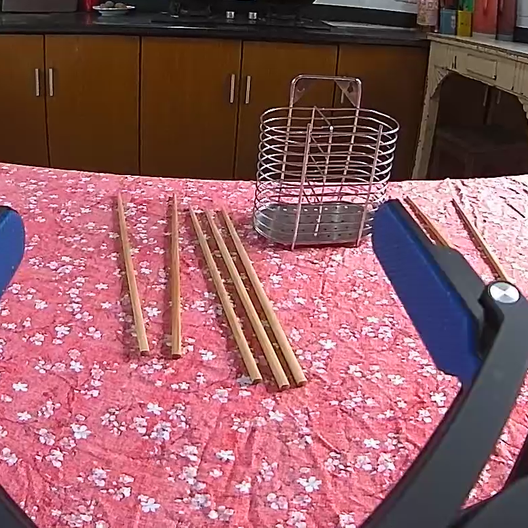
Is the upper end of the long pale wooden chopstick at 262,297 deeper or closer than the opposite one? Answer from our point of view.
Deeper.
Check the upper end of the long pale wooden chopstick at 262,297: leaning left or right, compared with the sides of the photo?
Left.
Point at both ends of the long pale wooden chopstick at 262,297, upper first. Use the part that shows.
223,209 and 303,384
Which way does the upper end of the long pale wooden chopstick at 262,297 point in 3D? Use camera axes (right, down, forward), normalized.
(-0.29, -0.58, 0.76)
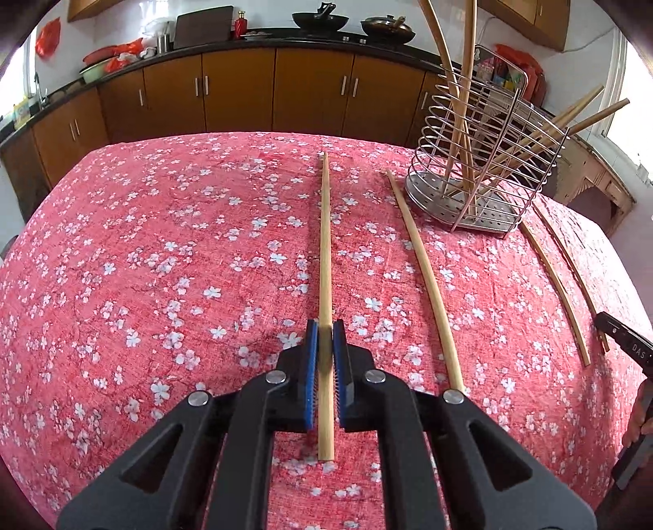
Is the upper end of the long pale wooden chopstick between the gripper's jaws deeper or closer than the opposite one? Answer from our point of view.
Deeper.
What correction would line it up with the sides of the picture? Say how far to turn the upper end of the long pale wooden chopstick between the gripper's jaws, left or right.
0 degrees.
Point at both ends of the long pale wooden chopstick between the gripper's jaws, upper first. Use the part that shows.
325,152 and 325,460
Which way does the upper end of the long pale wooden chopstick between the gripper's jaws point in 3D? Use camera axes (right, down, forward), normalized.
(0.00, -0.78, 0.63)
